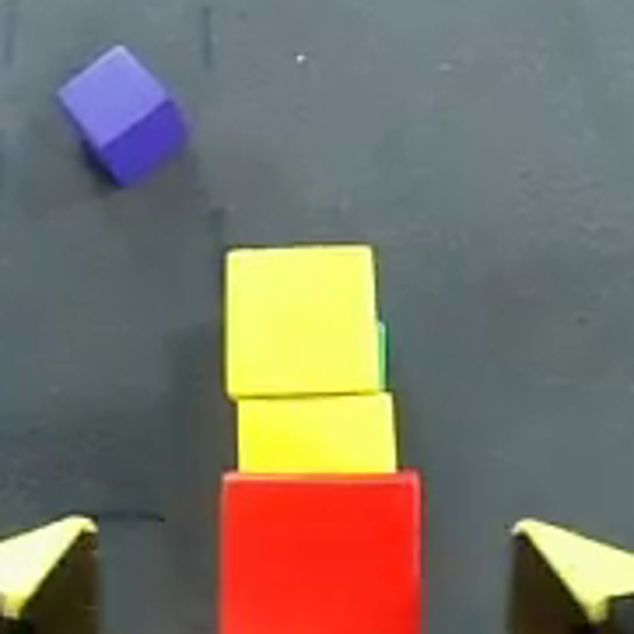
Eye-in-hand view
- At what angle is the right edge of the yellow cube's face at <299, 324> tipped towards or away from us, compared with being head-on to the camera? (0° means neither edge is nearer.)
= 2° towards us.
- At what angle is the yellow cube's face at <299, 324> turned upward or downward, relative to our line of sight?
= 13° upward.
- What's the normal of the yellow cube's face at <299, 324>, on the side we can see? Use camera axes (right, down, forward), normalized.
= x=-0.01, y=-0.24, z=-0.97
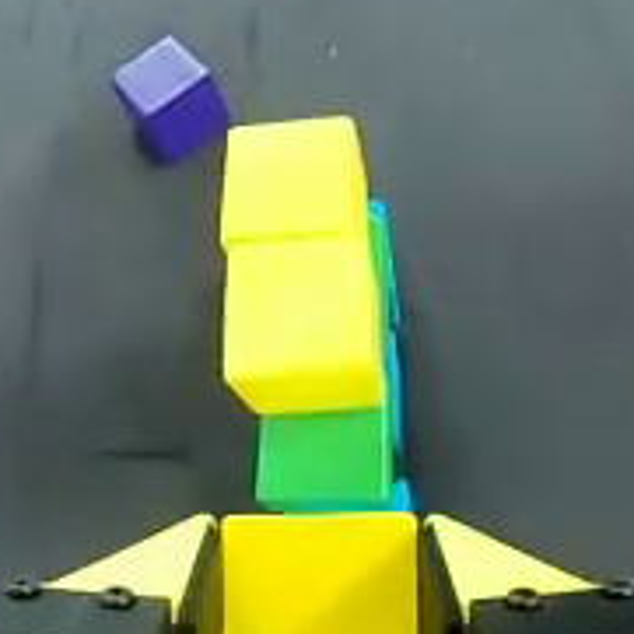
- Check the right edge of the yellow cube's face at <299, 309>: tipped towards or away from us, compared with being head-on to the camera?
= Towards us.
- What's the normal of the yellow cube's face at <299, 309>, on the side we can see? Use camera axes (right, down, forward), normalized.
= x=-0.12, y=-0.38, z=-0.92
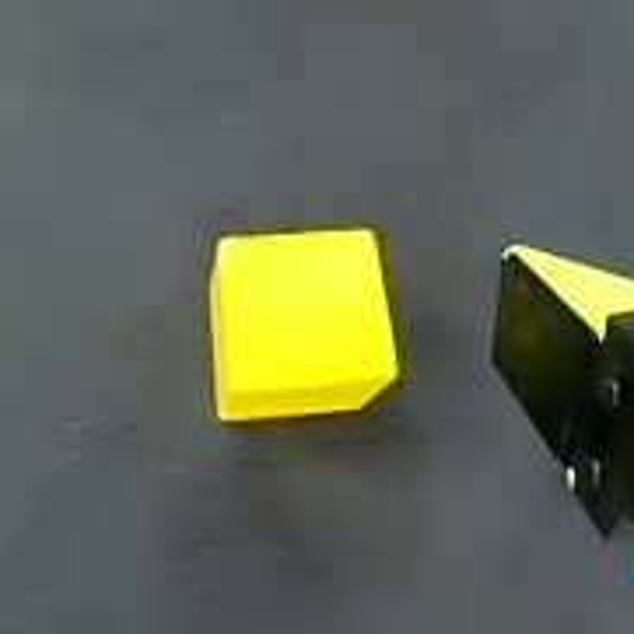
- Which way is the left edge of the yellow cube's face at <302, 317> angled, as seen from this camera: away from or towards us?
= Towards us.
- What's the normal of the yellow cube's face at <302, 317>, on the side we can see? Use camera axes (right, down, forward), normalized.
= x=0.15, y=-0.30, z=-0.94
